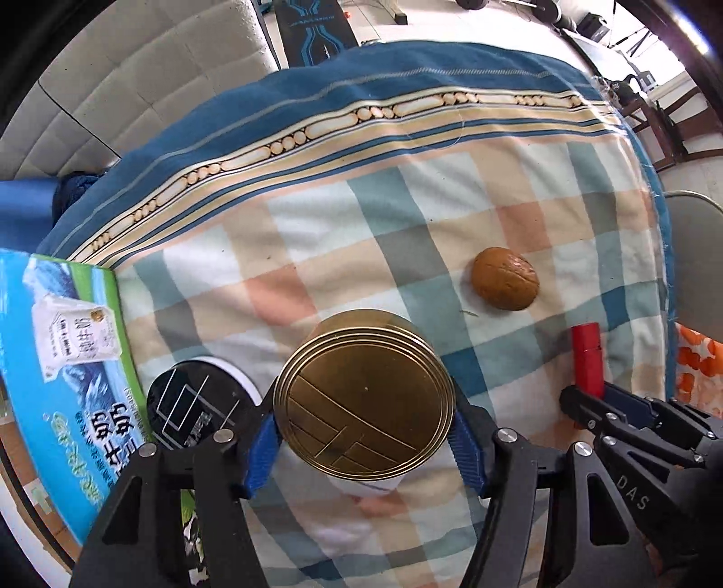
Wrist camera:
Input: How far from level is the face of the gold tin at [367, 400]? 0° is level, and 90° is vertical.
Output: 2 deg
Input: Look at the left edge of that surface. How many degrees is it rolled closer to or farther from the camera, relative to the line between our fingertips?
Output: farther by 1 deg
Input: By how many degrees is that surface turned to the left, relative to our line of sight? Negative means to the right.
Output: -1
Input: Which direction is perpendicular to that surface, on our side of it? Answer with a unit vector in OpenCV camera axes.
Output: [-0.01, 0.00, -1.00]
